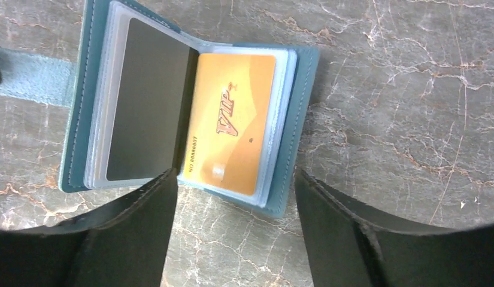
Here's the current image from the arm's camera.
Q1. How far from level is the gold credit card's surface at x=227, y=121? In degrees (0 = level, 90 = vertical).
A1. 10 deg

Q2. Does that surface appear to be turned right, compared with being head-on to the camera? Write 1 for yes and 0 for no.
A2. 0

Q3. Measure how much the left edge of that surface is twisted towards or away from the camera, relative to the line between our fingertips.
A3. Away by 22 deg

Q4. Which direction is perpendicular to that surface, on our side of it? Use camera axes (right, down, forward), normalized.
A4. [-0.35, 0.04, -0.94]

